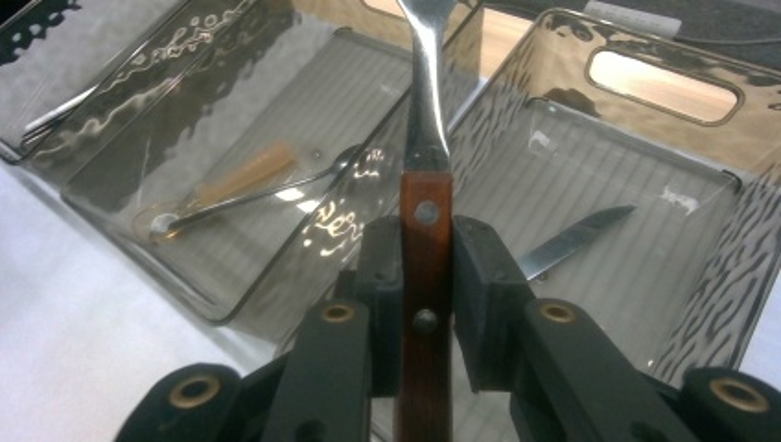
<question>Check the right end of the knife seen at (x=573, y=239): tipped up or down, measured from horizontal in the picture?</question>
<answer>Up.</answer>
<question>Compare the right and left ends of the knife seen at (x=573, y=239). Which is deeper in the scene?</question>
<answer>Right.</answer>
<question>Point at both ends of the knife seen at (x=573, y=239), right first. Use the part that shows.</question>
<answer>(x=631, y=202) and (x=521, y=271)</answer>
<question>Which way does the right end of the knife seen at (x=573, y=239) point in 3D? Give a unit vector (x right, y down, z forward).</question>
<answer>(0.86, -0.50, 0.10)</answer>
